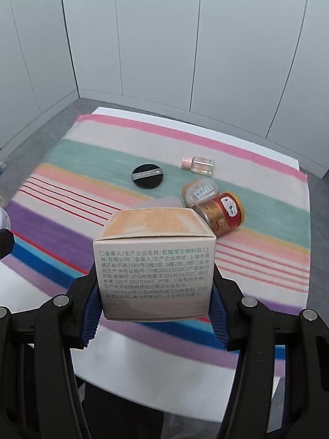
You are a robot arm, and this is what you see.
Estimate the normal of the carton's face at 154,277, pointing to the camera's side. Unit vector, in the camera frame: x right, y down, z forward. (0.06, 0.21, -0.98)
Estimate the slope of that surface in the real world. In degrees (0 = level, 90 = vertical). 42°
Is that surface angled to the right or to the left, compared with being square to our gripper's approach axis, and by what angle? 0°
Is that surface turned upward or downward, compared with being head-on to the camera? downward
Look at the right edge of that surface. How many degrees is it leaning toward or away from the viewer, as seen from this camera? away from the viewer by 1°
